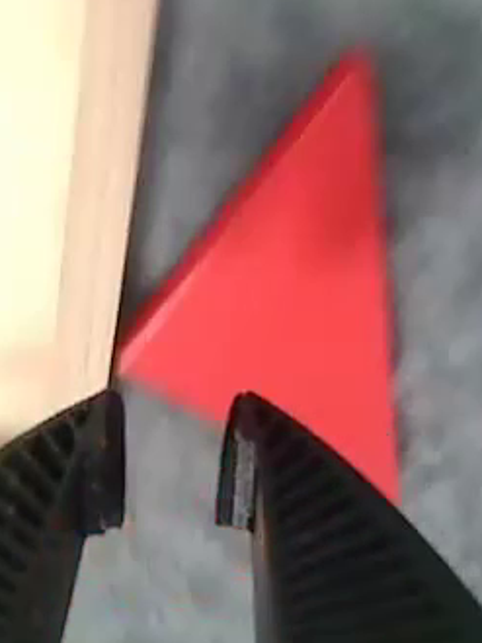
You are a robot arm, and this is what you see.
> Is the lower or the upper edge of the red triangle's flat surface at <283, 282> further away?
Lower.
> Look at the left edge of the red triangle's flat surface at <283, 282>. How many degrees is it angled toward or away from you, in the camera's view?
Toward by 5°.
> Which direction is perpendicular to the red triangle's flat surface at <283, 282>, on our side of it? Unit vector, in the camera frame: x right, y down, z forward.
(0.03, 0.59, -0.80)
